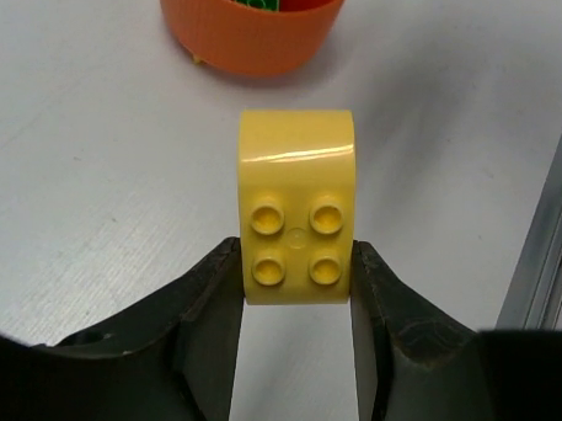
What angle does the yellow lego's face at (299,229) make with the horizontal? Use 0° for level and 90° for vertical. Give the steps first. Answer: Normal (right, down, forward): (-0.02, 0.36, -0.93)
Up: (0.22, -0.35, -0.91)
Result: 44 deg
